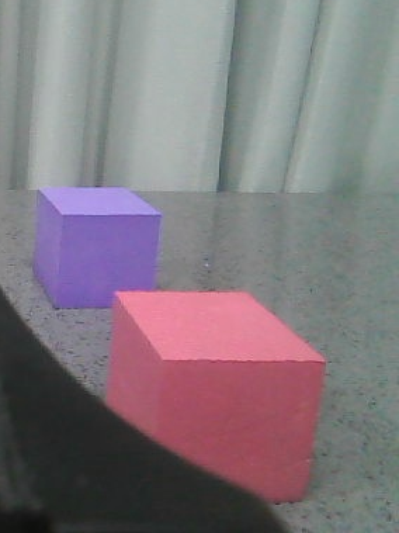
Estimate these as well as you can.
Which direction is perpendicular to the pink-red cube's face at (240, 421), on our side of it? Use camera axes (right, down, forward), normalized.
[0.36, 0.35, -0.86]
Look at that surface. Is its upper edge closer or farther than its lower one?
closer
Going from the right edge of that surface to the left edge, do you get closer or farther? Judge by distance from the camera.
closer
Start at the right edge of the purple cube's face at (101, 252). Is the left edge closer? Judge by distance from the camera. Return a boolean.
true
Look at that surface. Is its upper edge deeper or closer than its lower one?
closer
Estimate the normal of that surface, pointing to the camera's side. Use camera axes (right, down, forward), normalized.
[0.41, 0.37, -0.84]
